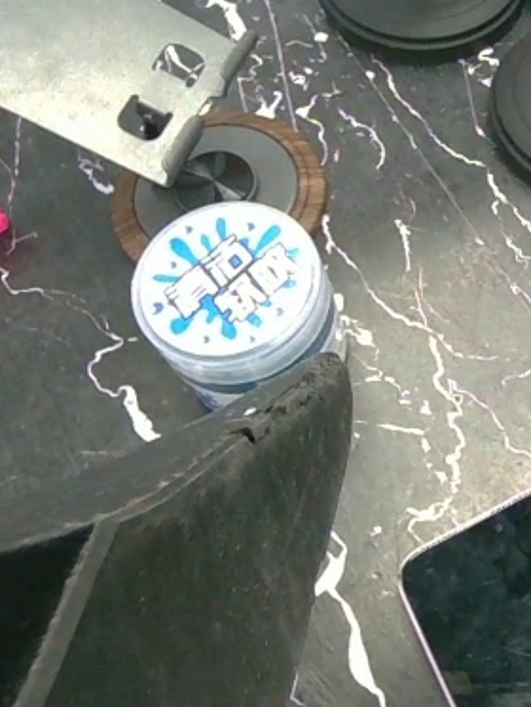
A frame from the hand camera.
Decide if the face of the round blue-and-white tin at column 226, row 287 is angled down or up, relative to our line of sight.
up
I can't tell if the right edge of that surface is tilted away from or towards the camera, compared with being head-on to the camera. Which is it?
towards the camera
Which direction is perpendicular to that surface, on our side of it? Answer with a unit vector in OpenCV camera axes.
x=-0.22, y=-0.36, z=-0.90
